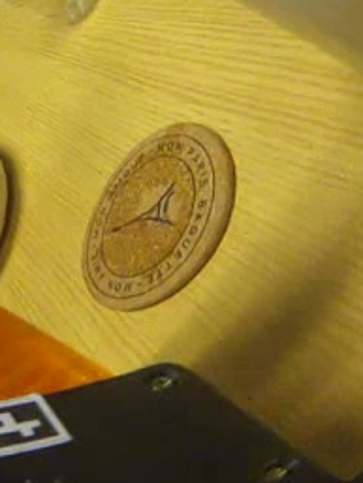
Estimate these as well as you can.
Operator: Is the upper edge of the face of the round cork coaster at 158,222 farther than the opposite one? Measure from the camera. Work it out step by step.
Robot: Normal (right, down, forward): [-0.68, -0.27, -0.69]
Result: yes
